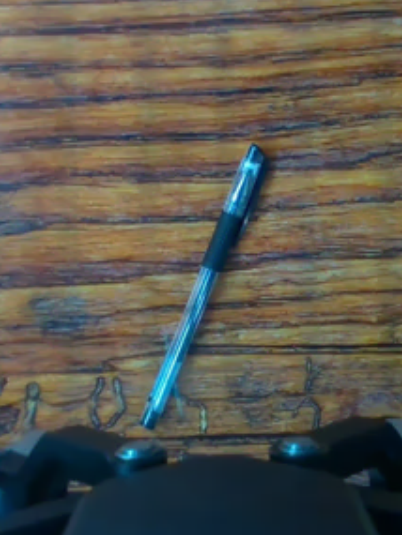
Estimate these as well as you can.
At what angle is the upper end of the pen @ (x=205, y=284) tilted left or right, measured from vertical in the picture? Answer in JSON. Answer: {"direction": "right", "degrees": 23}
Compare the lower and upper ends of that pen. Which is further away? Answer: the lower end
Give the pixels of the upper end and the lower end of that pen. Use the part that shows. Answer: (x=262, y=148) and (x=145, y=427)
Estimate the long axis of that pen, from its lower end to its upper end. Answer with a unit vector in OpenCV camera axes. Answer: x=0.38, y=-0.91, z=-0.13
